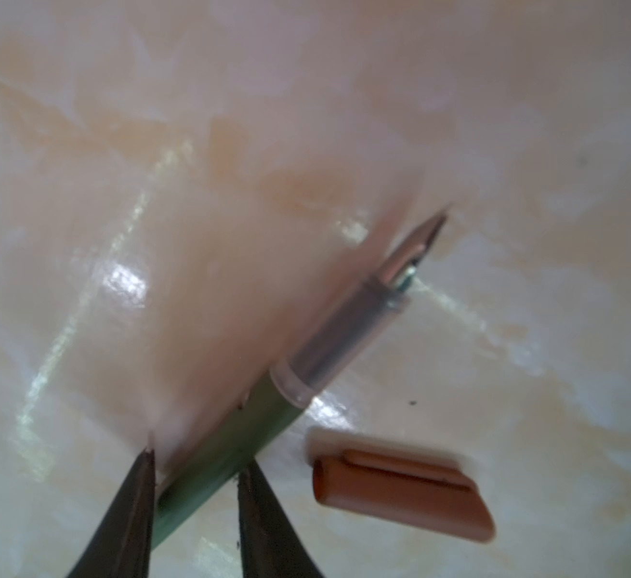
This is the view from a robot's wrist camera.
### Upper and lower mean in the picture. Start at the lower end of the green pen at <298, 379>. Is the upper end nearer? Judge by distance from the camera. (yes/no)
yes

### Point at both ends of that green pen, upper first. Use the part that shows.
<456, 216> and <145, 535>

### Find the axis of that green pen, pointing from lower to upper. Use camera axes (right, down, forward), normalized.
(0.66, -0.74, -0.13)

